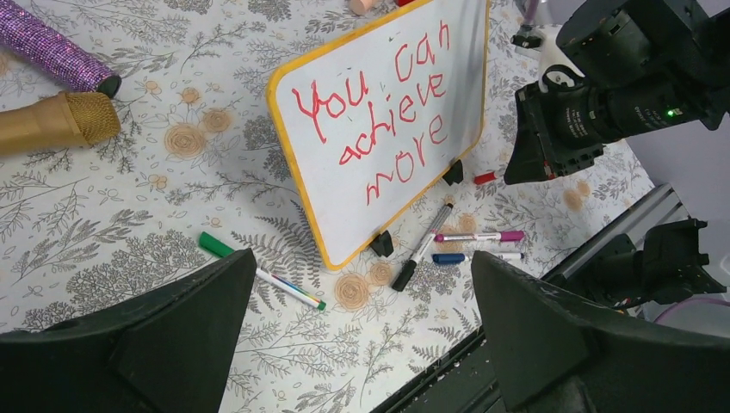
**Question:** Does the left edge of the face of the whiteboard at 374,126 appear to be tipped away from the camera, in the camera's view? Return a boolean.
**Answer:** False

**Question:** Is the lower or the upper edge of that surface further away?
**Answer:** Lower.

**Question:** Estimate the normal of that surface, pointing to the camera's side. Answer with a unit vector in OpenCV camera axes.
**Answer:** (0.73, 0.36, -0.59)

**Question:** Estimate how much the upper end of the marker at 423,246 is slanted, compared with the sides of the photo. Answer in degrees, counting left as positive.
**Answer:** -32

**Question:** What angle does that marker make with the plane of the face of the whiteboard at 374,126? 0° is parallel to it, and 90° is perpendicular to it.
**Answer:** 9 deg.

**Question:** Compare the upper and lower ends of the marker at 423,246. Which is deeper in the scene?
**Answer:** Upper.

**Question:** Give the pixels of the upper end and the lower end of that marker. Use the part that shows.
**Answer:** 450,203 and 396,290

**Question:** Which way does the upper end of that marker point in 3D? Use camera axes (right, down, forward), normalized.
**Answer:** (0.53, -0.67, 0.52)

